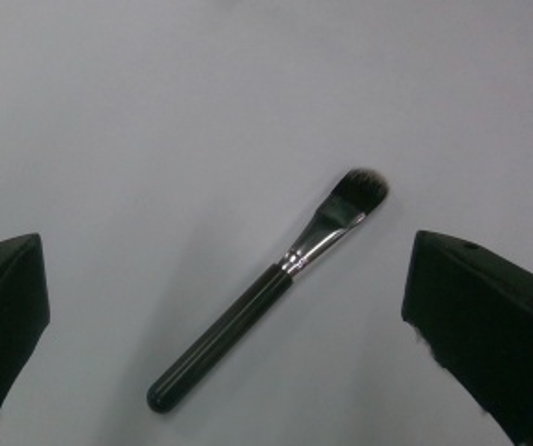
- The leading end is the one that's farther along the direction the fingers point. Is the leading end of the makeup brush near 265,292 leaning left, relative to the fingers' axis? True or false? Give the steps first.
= Ends: upper 379,174; lower 151,407
Axis, lower to upper (right, down, forward): [0.66, -0.64, 0.40]
Fingers: [-0.19, -0.30, 0.94]
Result: false
